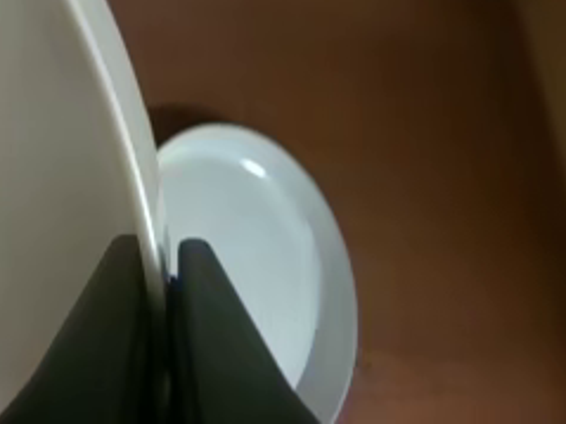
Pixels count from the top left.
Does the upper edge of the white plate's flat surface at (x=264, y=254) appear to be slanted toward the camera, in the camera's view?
no
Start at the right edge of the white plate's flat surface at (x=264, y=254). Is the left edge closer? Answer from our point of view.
yes
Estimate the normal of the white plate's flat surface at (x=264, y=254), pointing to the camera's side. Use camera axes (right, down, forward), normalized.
[0.72, -0.18, -0.67]
